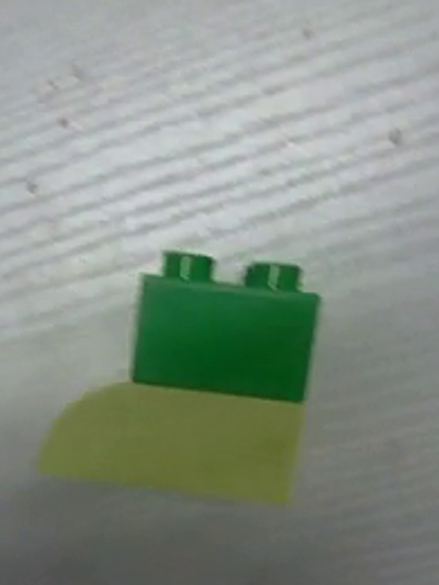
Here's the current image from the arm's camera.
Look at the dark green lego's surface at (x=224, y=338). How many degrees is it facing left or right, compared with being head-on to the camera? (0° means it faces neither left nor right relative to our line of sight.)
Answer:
3 degrees right
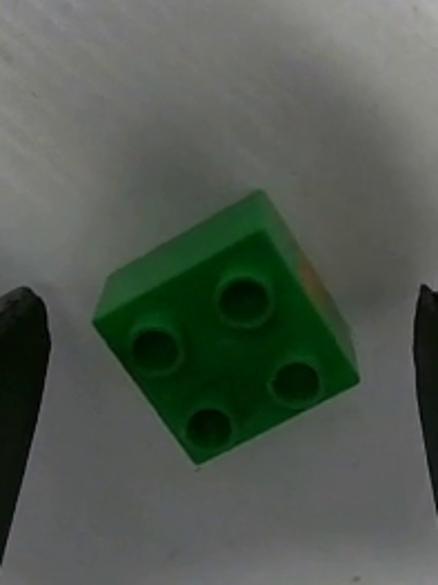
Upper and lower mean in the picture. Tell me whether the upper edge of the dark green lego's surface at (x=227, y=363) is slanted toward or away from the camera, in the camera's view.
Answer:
toward the camera
